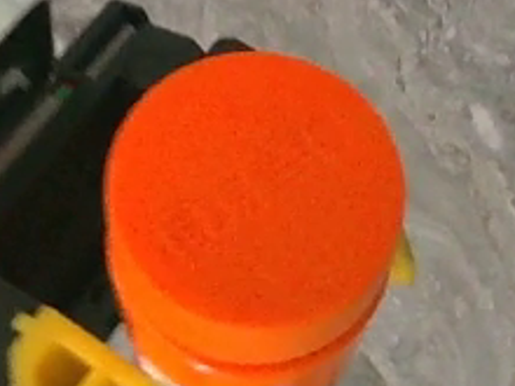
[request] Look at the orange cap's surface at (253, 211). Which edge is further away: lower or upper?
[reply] Upper
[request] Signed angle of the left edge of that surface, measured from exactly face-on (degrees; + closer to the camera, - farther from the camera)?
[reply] 3
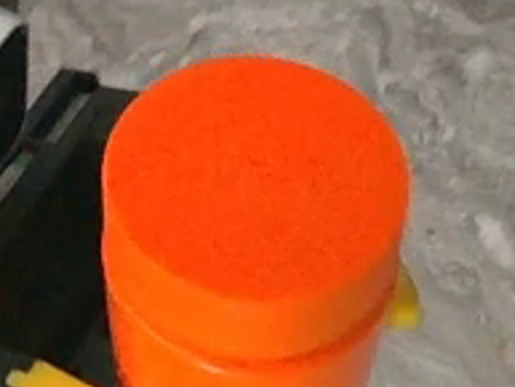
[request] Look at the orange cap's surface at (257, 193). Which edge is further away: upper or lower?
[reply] Upper
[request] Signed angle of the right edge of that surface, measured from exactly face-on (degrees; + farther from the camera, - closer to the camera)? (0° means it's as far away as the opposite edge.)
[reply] 4
